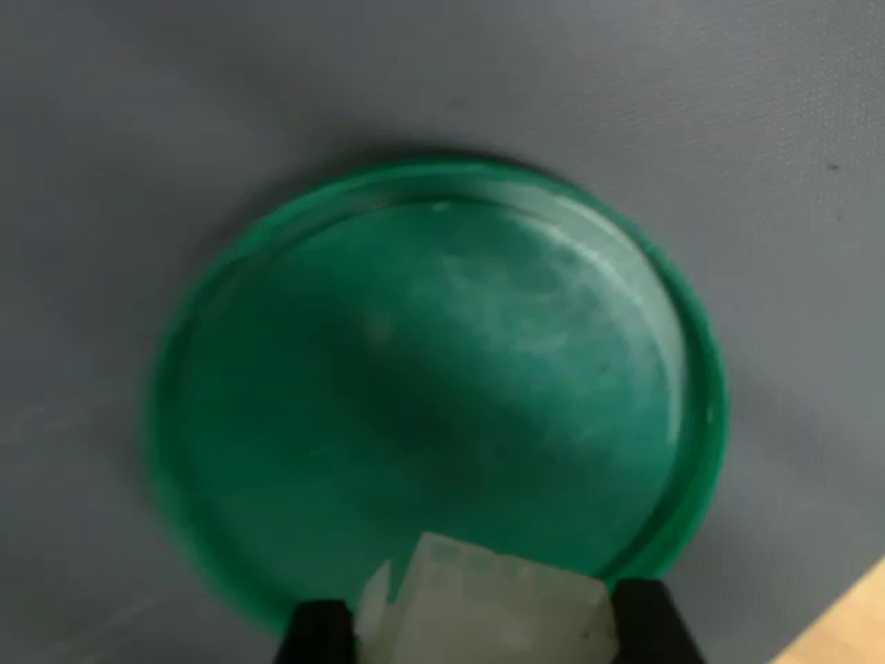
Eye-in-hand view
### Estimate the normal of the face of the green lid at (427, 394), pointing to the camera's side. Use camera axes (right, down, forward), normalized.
x=0.02, y=0.37, z=-0.93

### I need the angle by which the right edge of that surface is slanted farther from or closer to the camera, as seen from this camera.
0°.

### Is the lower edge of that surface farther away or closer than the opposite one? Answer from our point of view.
Farther away.

